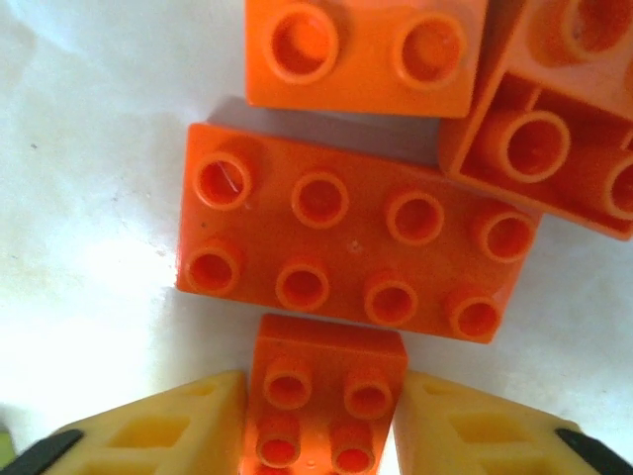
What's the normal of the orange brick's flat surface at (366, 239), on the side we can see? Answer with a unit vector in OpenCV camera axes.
(-0.05, 0.35, -0.94)
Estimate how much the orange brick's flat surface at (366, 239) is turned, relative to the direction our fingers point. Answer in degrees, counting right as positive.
-3
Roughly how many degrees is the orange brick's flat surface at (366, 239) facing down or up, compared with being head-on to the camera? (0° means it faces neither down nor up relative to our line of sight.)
Down by 21°
